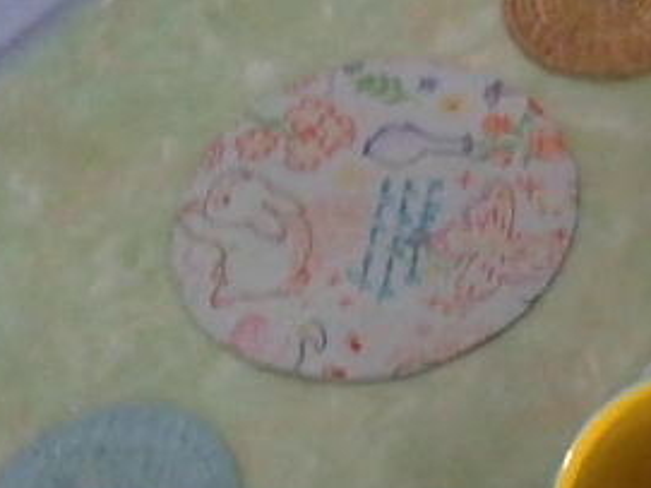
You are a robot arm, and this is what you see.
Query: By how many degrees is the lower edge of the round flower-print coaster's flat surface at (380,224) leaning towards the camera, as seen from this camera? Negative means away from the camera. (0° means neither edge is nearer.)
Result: 35
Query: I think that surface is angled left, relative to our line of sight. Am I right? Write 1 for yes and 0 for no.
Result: 1
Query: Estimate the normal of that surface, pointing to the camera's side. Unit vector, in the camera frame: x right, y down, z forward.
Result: [-0.31, -0.53, -0.79]
